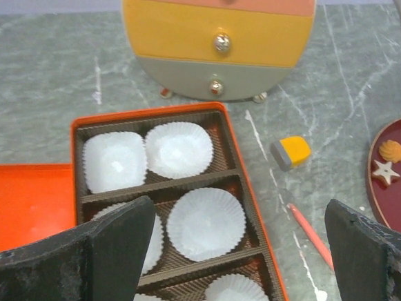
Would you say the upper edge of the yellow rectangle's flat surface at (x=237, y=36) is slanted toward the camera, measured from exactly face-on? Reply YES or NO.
YES
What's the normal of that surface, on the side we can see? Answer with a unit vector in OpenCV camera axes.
(0.03, 0.84, -0.54)
